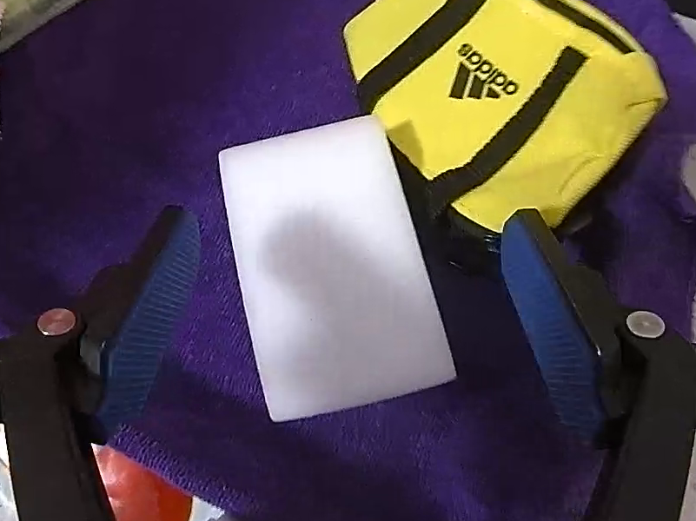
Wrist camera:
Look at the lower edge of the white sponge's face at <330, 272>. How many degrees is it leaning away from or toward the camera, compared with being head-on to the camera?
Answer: 10 degrees toward
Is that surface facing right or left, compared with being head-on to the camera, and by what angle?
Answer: 6 degrees left
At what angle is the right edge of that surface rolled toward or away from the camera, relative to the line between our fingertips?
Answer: 4 degrees toward
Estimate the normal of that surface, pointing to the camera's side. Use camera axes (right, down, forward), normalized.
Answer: (-0.07, -0.19, -0.98)
